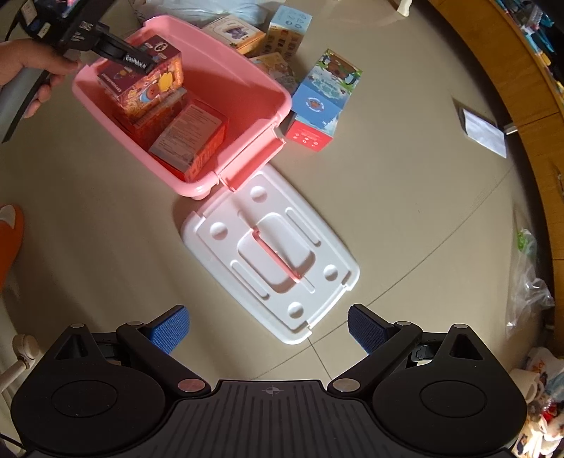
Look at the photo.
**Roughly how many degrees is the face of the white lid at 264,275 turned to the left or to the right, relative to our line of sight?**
To the right by 11 deg

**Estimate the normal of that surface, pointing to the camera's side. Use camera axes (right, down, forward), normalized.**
x=0.25, y=-0.10, z=-0.96

